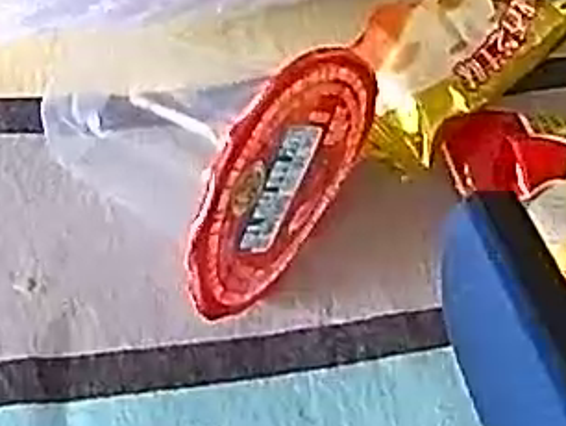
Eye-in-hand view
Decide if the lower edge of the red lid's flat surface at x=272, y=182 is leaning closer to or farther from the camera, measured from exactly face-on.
farther from the camera
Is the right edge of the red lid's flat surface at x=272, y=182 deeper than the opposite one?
yes
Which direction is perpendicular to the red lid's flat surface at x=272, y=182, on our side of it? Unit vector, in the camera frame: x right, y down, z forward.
x=0.80, y=0.44, z=-0.41
